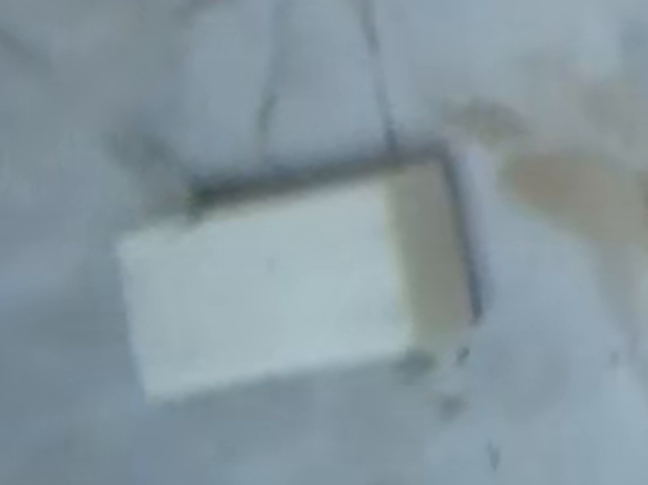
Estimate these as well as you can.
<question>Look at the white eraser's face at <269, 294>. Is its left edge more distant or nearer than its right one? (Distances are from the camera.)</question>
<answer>more distant</answer>
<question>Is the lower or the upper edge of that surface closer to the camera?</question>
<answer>upper</answer>
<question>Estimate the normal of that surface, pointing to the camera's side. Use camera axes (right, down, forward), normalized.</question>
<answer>[-0.73, 0.24, -0.64]</answer>
